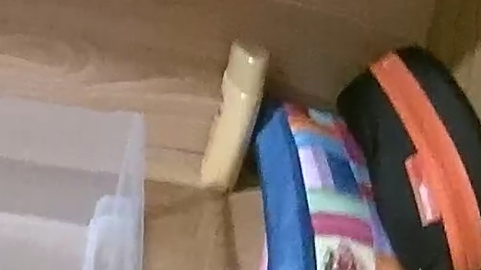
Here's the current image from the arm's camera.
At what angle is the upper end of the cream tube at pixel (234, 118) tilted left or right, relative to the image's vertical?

right by 14 degrees

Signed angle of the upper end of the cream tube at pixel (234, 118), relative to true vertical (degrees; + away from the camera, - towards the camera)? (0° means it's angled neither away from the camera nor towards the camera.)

0

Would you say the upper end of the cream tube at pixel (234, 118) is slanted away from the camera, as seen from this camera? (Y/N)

N

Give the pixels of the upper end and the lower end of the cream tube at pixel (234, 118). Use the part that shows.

(251, 45) and (214, 191)

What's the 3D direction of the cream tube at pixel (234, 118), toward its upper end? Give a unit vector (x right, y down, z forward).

x=0.26, y=-0.84, z=-0.48

